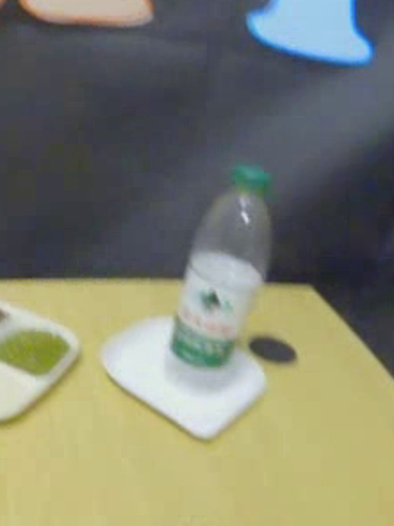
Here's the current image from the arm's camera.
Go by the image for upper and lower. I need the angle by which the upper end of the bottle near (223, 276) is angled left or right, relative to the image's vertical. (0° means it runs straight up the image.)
Right by 16°
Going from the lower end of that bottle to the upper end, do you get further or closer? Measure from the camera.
Closer
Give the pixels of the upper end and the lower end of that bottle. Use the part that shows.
(251, 166) and (190, 386)
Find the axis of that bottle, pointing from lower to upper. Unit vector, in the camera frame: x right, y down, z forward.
[0.23, -0.95, -0.20]
